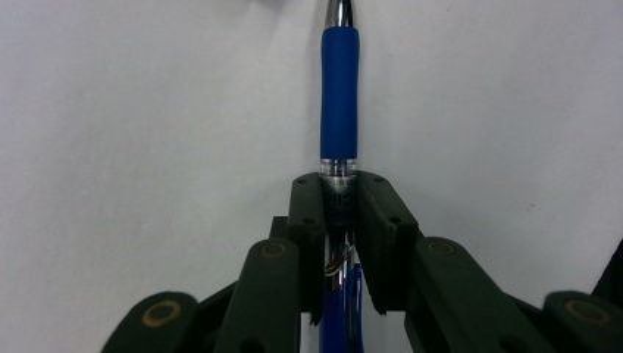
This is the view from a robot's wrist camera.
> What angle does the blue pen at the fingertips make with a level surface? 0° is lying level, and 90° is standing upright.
1°
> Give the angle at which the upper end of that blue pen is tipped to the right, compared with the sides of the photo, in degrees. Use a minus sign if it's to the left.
-2
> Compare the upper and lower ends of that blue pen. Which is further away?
lower
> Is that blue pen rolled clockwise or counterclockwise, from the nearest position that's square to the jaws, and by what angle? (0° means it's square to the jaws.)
2° CCW
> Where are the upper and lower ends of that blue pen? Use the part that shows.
(335,0) and (344,352)
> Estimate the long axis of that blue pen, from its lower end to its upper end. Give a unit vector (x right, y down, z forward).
(-0.04, -0.99, -0.16)
